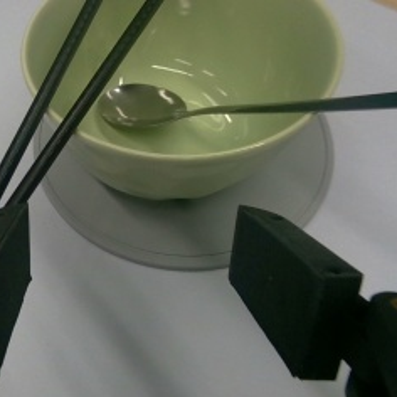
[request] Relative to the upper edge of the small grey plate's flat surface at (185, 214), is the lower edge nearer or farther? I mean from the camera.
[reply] nearer
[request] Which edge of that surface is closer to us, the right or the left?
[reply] the left edge
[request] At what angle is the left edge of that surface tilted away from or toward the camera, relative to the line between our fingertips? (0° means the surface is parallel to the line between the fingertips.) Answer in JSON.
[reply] {"direction": "away", "degrees": 4}
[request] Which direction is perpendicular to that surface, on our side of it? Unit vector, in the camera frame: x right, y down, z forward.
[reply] x=0.18, y=-0.48, z=-0.86
